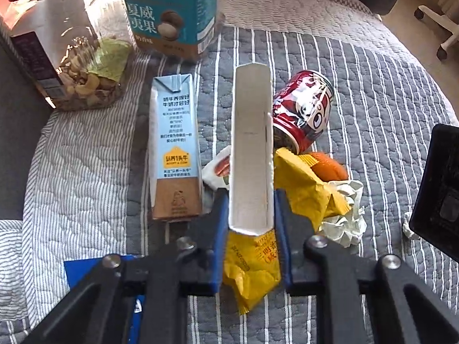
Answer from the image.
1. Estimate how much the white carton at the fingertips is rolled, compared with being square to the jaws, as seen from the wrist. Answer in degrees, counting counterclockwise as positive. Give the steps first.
Ends: upper (253, 63); lower (250, 235)
Axis, lower to upper (right, down, forward): x=0.05, y=-0.96, z=0.26
Fingers: x=0.07, y=-0.41, z=0.91
Result: -2
